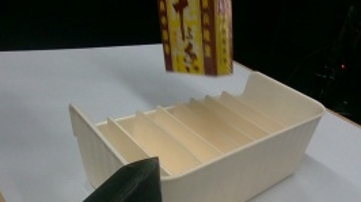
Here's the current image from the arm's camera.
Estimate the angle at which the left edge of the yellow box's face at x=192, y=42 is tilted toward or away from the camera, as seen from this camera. Away from the camera by 41°
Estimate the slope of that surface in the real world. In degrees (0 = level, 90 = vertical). 85°
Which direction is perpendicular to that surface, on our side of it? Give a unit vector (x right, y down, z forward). x=-0.68, y=0.17, z=-0.71
